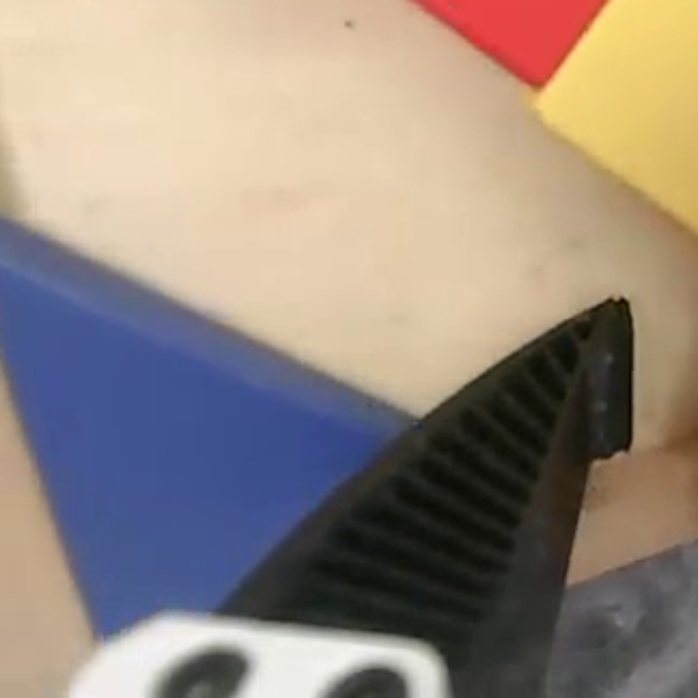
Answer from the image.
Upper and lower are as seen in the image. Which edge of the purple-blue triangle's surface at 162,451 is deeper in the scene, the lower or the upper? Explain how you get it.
Normal (right, down, forward): x=0.12, y=0.40, z=-0.91
Result: the lower edge
